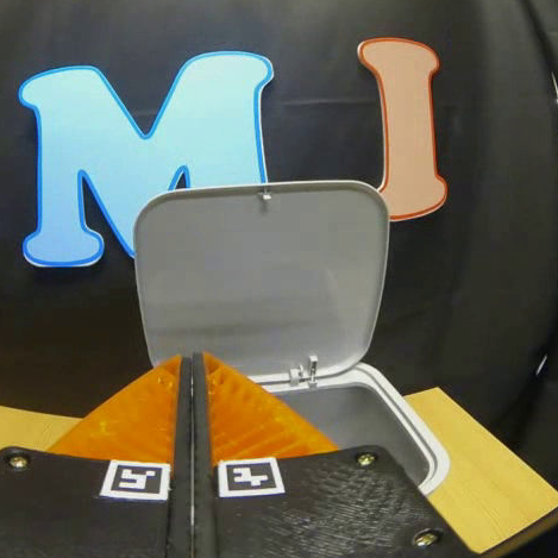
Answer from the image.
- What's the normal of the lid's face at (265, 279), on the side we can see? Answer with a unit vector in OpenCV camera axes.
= x=0.15, y=0.44, z=-0.89
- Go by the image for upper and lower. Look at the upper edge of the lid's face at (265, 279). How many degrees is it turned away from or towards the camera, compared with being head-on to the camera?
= towards by 26°
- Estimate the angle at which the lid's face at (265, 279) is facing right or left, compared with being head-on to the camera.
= right by 8°
